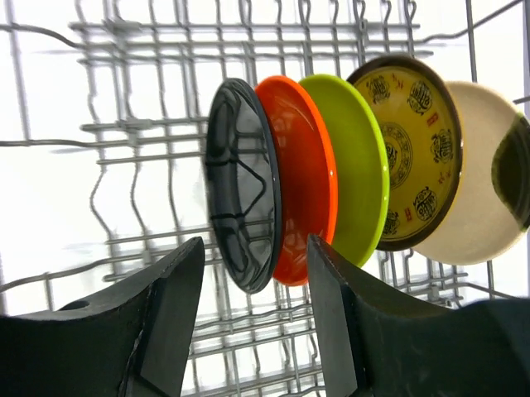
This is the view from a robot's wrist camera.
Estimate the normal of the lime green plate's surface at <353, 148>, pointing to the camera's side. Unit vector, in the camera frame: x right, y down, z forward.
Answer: [-0.85, 0.03, -0.53]
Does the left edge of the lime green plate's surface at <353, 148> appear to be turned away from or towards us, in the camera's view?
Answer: Away
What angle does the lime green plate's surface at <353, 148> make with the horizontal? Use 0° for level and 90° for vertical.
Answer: 70°
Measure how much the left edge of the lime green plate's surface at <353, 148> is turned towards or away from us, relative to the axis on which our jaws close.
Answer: Away by 58°
